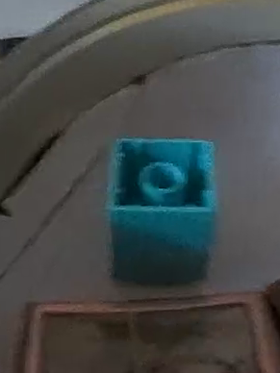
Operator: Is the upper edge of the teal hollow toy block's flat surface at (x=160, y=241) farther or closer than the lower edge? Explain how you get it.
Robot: Normal (right, down, forward): [-0.07, 0.75, -0.66]
Result: Closer.
